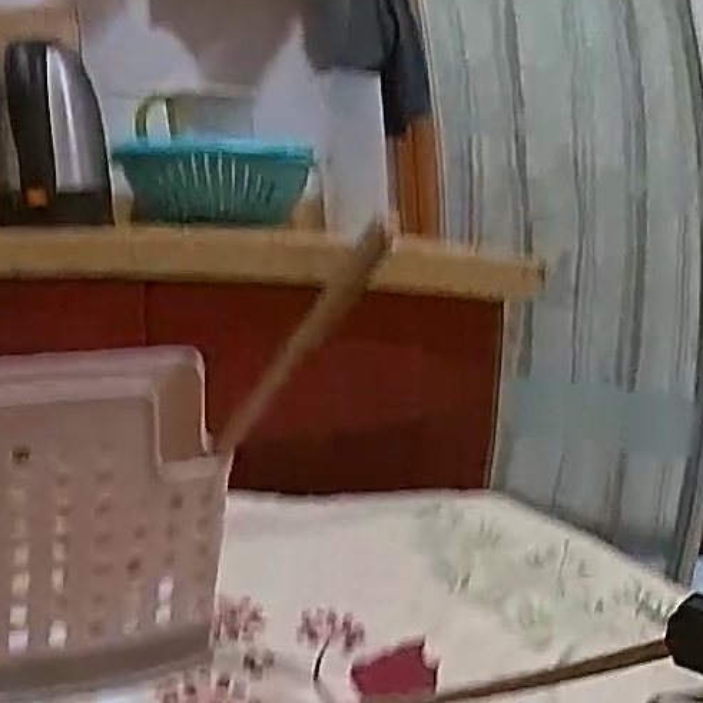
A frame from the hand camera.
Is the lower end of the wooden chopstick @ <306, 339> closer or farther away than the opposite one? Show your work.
Ends: lower <216, 451>; upper <391, 224>
Axis, upper to lower (right, down, forward): (-0.65, 0.75, 0.12)
Result: Farther away.
